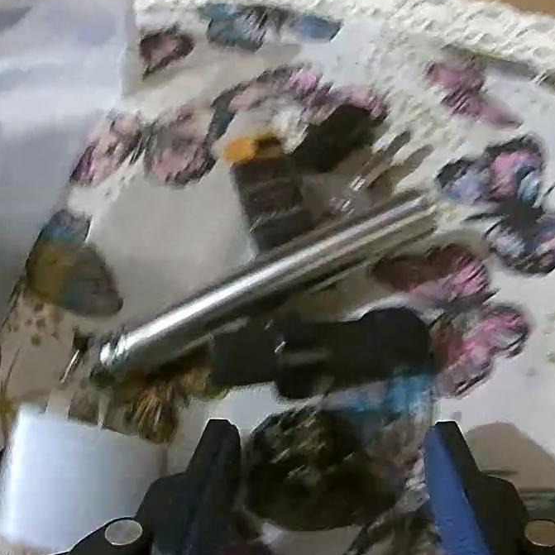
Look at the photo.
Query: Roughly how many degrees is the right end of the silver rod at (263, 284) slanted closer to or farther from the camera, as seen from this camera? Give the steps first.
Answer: Ends: right (434, 202); left (95, 371)
Axis, left to right (right, down, forward): (0.90, -0.44, 0.06)
Result: farther from the camera by 2 deg
